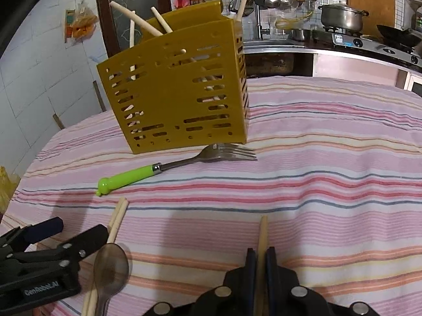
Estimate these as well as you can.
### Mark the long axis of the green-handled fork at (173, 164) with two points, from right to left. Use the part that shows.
(254, 145) and (95, 190)

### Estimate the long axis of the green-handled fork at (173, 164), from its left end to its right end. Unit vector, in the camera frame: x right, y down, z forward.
(0.97, -0.22, -0.08)

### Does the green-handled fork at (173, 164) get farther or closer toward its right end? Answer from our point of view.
closer

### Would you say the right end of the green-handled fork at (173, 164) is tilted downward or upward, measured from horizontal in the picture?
up

